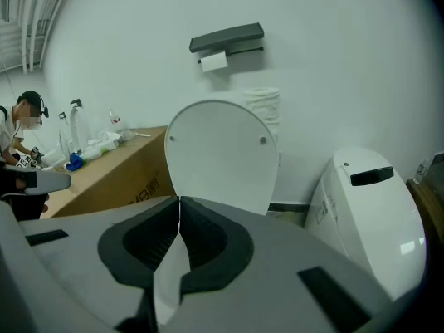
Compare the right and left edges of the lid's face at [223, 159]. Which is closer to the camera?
right

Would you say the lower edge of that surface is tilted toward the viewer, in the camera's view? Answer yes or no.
no

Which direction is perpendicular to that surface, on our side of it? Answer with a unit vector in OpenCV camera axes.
(-0.26, 0.51, -0.82)

